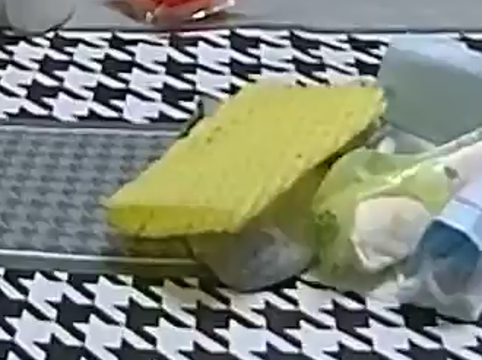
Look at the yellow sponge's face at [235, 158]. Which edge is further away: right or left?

left

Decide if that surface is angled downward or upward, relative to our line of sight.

up

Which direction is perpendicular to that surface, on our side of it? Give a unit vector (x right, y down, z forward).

x=-0.23, y=-0.87, z=-0.44

